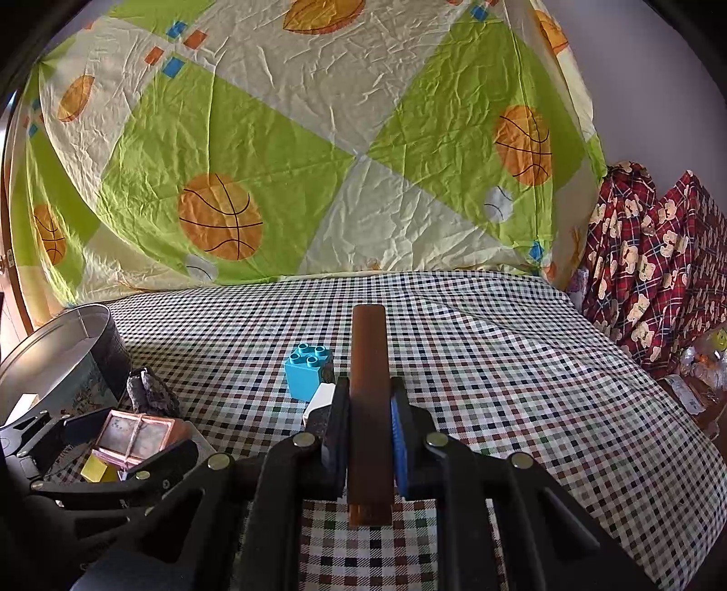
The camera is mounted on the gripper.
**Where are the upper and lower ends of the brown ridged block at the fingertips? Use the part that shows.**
column 369, row 305 and column 371, row 526

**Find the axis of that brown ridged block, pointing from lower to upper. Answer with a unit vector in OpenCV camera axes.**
x=0.00, y=-0.68, z=0.74

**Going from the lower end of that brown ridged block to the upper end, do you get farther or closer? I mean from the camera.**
farther

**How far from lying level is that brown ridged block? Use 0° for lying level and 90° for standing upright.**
19°

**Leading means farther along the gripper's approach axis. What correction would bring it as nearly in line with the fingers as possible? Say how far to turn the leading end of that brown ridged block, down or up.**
turn it 31° down

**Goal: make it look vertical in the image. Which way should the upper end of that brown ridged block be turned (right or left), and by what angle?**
turn it 1° right

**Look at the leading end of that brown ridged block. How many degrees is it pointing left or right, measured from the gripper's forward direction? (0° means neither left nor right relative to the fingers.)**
0°

